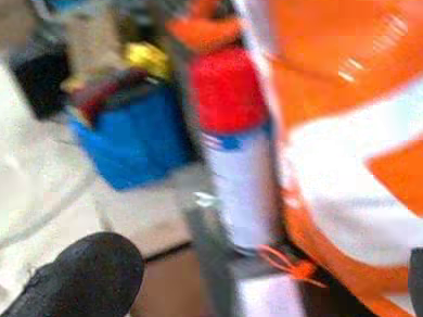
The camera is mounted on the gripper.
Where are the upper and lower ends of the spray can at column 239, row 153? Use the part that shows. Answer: column 219, row 49 and column 259, row 250
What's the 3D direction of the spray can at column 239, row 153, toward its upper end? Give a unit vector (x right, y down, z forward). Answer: x=-0.21, y=-0.83, z=-0.52
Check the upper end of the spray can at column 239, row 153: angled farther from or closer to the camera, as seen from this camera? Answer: Closer to the camera
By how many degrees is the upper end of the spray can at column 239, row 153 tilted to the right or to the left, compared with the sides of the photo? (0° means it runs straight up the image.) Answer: 11 degrees to the left
